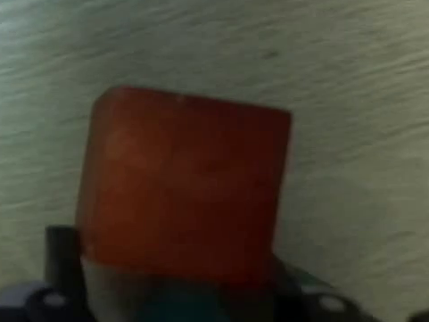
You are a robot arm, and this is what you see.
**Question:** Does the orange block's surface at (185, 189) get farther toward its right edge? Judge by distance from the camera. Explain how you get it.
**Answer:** Normal (right, down, forward): (0.24, -0.05, -0.97)
Result: yes

